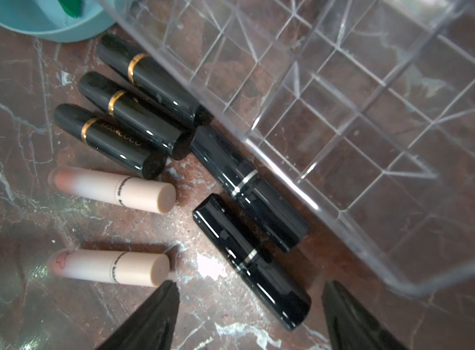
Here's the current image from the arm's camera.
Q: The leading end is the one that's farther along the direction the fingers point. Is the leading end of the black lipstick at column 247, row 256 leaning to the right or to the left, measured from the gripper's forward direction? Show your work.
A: Ends: upper column 201, row 202; lower column 302, row 321
Axis, lower to upper (right, down, forward): x=-0.69, y=-0.70, z=0.20
Fingers: x=0.06, y=-0.44, z=0.90
Result: Left
